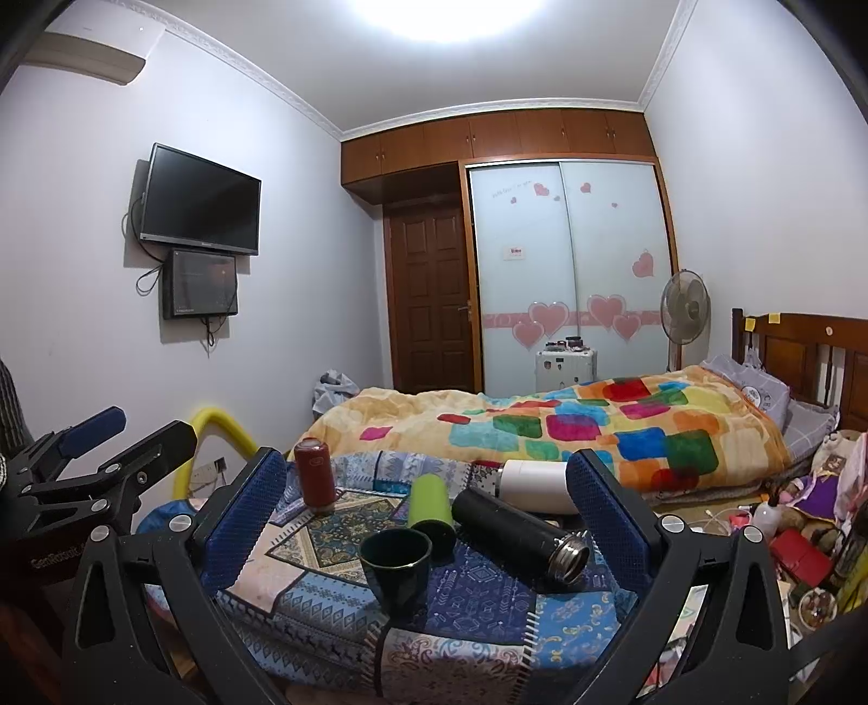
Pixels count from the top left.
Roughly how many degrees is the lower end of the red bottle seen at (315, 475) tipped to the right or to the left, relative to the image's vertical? 8 degrees to the right
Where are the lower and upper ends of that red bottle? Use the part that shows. (321, 512) and (310, 437)
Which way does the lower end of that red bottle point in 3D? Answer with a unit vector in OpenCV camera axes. [0.04, 1.00, 0.03]
